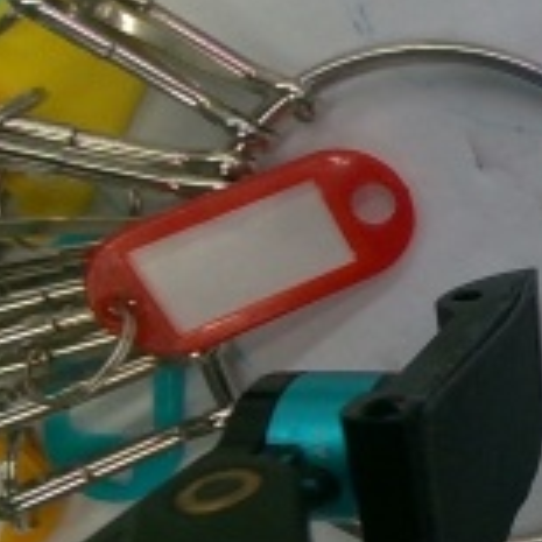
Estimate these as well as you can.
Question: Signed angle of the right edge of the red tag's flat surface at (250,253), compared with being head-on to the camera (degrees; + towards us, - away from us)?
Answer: 10

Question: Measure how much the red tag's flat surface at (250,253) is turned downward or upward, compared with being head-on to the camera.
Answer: Downward by 9 degrees

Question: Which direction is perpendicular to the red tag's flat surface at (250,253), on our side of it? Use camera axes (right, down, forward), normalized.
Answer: x=-0.16, y=0.17, z=-0.97

